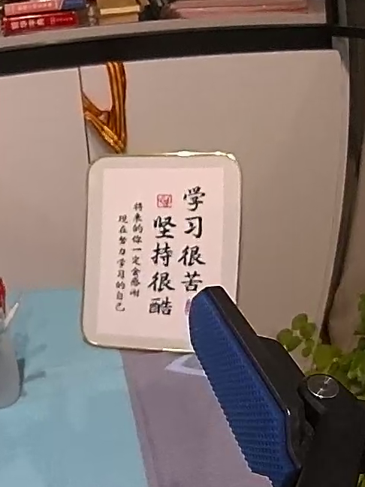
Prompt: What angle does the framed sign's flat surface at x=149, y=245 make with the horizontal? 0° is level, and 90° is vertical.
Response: 65°

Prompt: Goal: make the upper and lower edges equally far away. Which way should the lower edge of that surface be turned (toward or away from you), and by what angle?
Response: turn it 3° toward me

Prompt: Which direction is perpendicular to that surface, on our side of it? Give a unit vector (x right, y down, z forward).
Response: (-0.07, 0.05, -1.00)

